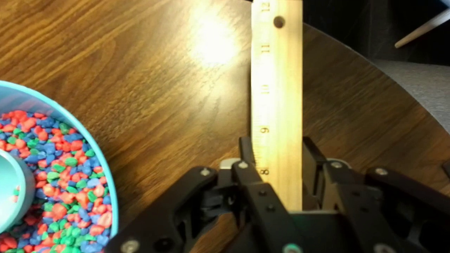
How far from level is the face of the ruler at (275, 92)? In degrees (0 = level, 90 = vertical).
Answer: 4 degrees.
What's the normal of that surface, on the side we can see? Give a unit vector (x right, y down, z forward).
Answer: [-0.05, -0.01, -1.00]
